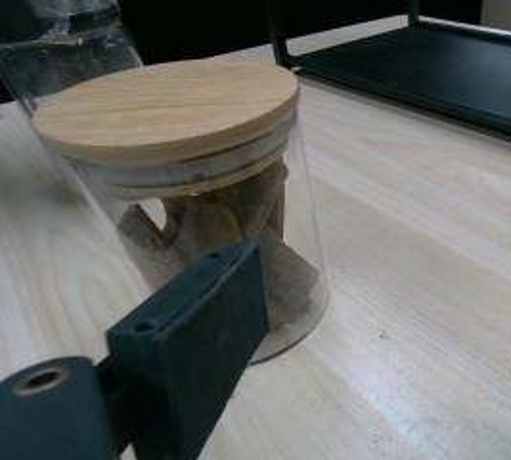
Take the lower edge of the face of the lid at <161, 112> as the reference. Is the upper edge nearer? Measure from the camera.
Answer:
Nope.
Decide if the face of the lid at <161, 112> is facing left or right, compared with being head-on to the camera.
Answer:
Left.
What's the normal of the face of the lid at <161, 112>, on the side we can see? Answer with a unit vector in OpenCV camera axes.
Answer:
(-0.21, -0.79, -0.58)
